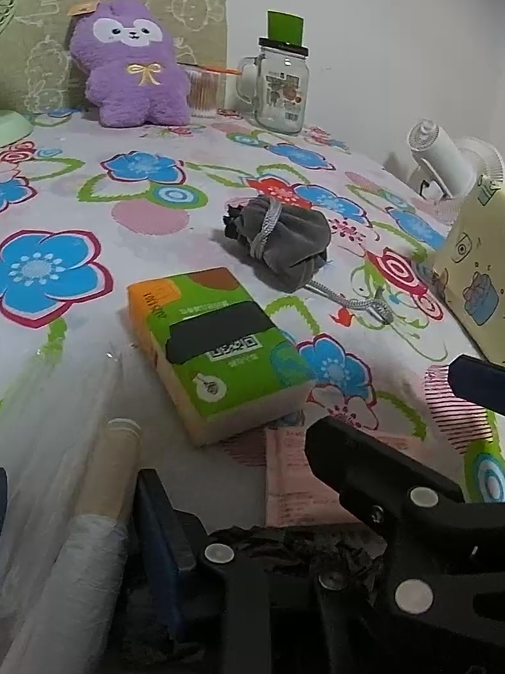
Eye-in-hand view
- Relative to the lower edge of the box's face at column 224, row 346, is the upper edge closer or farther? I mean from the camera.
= farther
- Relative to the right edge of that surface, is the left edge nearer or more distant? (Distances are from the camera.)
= nearer
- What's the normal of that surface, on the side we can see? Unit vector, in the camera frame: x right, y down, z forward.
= [0.26, -0.70, -0.67]
